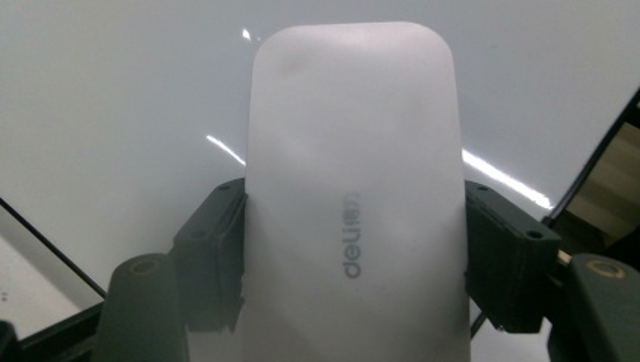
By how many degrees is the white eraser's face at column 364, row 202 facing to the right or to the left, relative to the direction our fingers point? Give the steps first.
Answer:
Normal (right, down, forward): [-0.06, -0.19, -0.98]
Fingers: [-0.01, -0.31, 0.95]
Result: To the left by 5 degrees.
